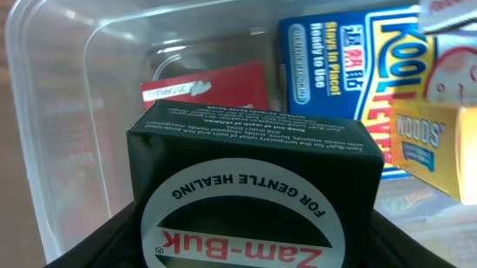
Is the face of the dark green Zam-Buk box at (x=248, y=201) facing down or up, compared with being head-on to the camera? down
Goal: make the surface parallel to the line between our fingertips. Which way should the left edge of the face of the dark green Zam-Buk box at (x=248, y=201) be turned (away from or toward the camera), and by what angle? turn it 3 degrees toward the camera
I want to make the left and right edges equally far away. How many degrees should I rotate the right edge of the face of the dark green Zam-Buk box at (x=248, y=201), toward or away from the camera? turn it 2 degrees away from the camera
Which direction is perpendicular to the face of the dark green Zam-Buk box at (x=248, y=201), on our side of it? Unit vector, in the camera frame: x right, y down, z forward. x=-0.06, y=0.37, z=-0.93
